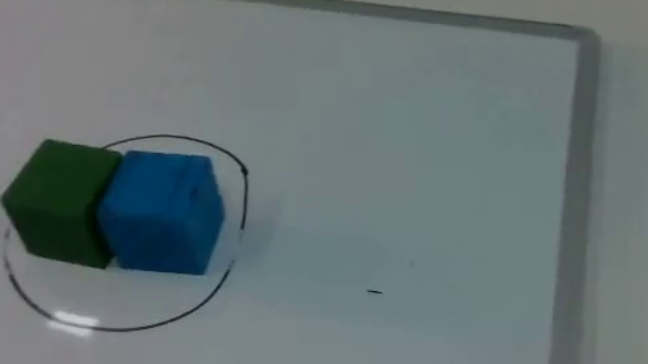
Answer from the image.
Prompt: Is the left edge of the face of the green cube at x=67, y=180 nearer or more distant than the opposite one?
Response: More distant.

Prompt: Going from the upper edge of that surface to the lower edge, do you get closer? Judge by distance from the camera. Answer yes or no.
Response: Yes.

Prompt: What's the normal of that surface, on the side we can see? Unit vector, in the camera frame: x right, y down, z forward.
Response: [-0.09, -0.68, -0.72]

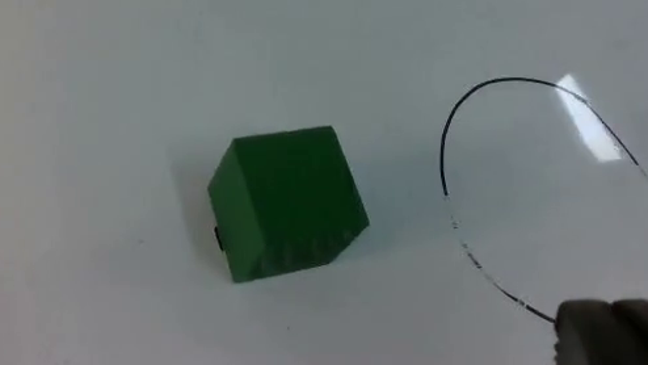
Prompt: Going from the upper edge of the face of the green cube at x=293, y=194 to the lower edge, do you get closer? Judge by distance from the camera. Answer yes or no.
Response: Yes.

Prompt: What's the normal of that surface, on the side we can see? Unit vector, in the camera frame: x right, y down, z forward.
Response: [0.30, -0.44, -0.85]

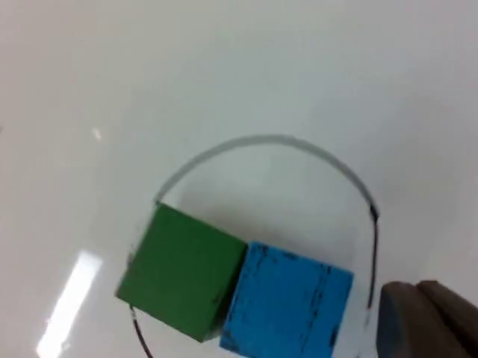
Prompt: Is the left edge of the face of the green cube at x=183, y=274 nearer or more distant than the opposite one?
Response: More distant.

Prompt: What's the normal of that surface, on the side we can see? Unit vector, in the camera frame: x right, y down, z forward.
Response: [-0.17, -0.22, -0.96]

